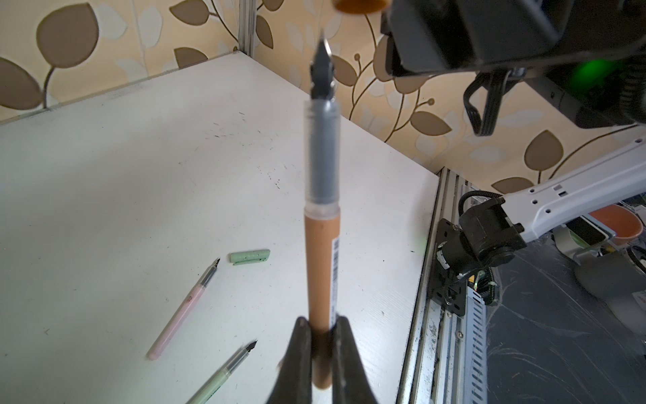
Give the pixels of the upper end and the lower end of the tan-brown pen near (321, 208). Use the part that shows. (322, 37) and (321, 388)
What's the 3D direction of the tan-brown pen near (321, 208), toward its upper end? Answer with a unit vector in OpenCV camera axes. (0.00, -0.94, -0.33)
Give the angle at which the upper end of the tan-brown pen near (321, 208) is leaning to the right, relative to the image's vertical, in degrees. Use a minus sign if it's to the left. 0
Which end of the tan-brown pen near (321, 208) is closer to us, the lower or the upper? upper
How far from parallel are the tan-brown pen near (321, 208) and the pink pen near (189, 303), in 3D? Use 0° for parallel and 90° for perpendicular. 62°
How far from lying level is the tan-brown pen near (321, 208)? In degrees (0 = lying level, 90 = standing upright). 54°
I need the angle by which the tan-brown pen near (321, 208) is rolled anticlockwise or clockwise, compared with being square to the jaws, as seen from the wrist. 0°
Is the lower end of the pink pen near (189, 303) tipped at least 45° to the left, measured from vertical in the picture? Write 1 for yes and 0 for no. 0
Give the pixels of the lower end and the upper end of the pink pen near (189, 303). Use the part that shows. (150, 359) and (219, 258)
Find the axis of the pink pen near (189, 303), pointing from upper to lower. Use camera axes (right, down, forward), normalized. (-0.36, 0.71, -0.61)
